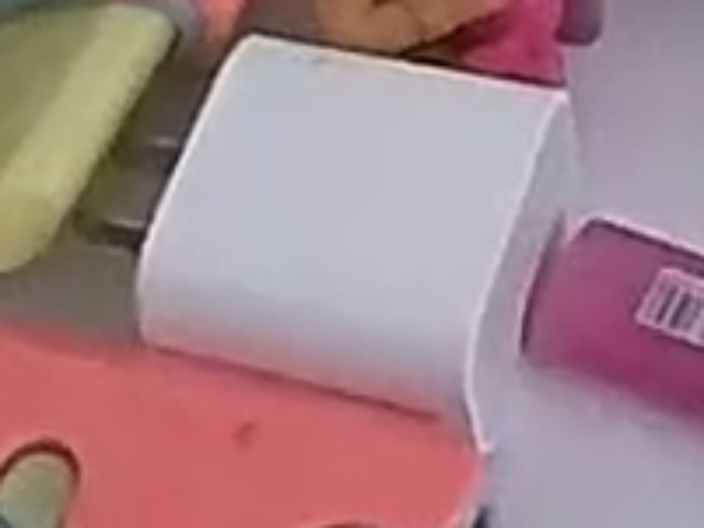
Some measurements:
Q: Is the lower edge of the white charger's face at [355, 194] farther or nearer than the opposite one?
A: Nearer
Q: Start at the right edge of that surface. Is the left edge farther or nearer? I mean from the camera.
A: Farther
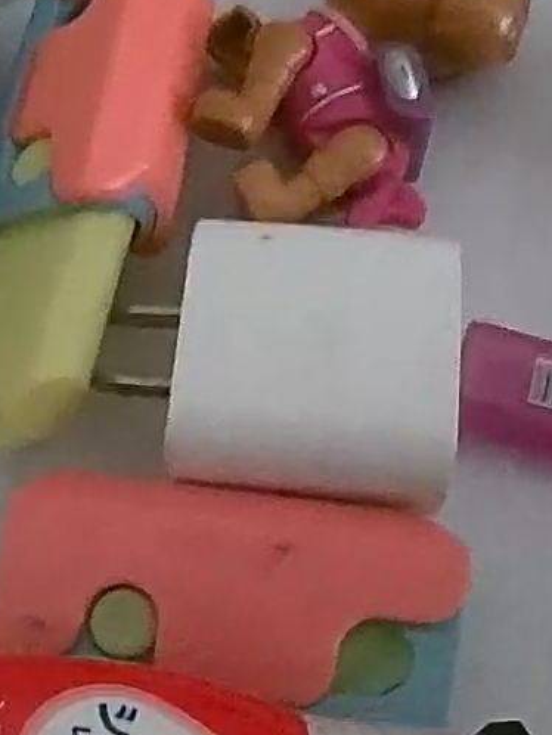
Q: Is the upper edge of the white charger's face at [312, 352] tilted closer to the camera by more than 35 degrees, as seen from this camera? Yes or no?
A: No
